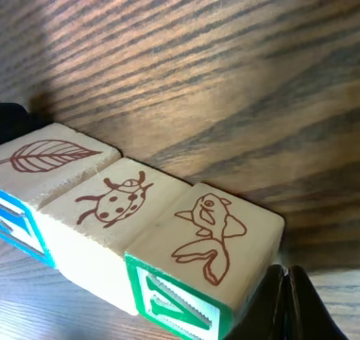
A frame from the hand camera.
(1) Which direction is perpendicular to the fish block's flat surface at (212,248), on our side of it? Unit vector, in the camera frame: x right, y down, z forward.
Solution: (-0.03, -0.78, -0.63)
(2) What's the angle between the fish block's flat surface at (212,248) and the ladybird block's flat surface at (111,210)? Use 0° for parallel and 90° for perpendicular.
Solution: 1°
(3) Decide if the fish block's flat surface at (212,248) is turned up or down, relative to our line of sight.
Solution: up
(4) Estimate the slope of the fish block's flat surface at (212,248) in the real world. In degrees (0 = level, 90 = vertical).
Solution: 89°
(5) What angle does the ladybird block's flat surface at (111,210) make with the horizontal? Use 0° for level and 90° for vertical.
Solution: 89°
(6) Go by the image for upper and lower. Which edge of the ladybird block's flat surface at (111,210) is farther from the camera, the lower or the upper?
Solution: upper
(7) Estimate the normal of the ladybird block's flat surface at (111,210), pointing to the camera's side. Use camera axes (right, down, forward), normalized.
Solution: (-0.02, -0.78, -0.62)
